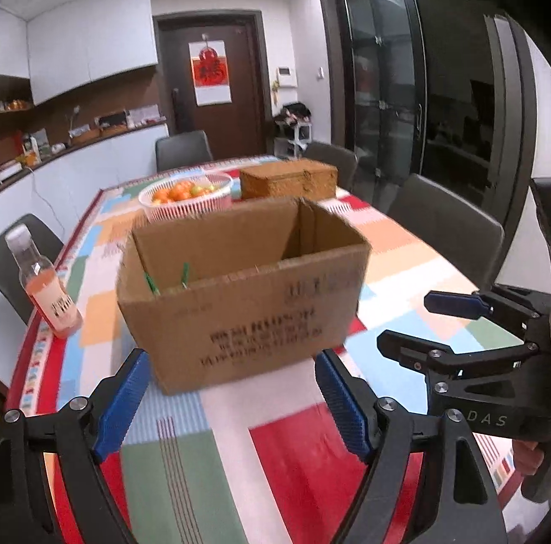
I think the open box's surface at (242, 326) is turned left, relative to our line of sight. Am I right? No.
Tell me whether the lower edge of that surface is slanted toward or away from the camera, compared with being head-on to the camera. Away from the camera.
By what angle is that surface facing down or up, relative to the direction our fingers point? Down by 22 degrees.
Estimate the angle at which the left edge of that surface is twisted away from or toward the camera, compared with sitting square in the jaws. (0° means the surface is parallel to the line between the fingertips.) Toward the camera by 13 degrees.
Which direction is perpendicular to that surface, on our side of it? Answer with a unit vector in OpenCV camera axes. (0.36, 0.56, -0.75)
